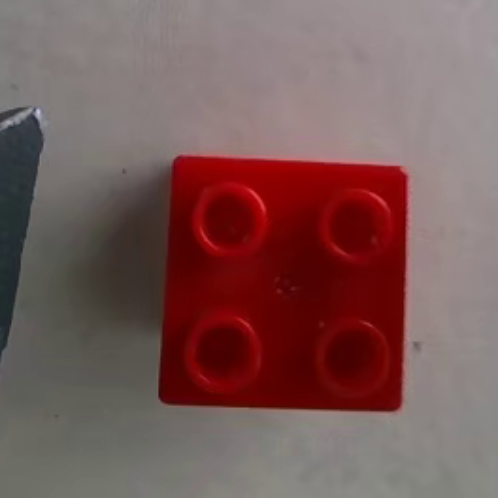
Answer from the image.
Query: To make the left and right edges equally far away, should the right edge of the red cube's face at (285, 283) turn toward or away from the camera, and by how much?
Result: turn it 4 deg toward the camera
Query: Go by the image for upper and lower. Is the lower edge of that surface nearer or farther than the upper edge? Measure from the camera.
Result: farther
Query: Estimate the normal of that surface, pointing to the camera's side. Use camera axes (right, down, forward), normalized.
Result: [0.02, 0.11, -0.99]
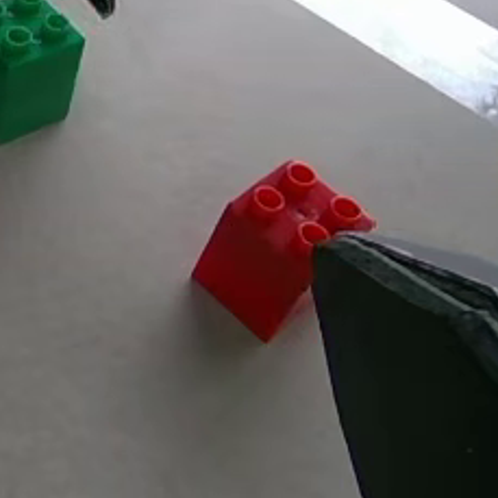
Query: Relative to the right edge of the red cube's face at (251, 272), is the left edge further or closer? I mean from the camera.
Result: further
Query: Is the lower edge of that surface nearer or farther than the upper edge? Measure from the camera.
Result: farther
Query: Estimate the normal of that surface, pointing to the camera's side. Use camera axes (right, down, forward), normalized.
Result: [-0.55, 0.45, -0.70]
